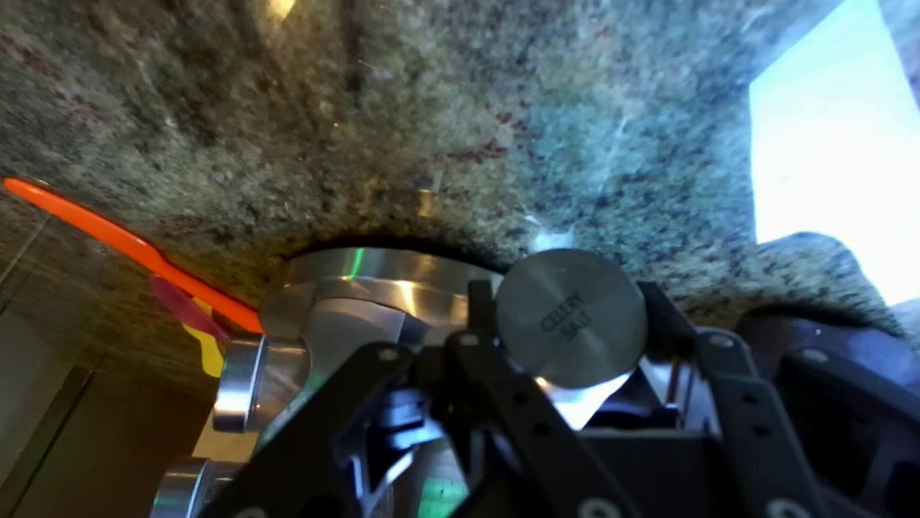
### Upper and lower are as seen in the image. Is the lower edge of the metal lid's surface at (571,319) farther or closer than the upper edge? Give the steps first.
Normal (right, down, forward): x=0.02, y=-0.35, z=-0.94
Result: Closer

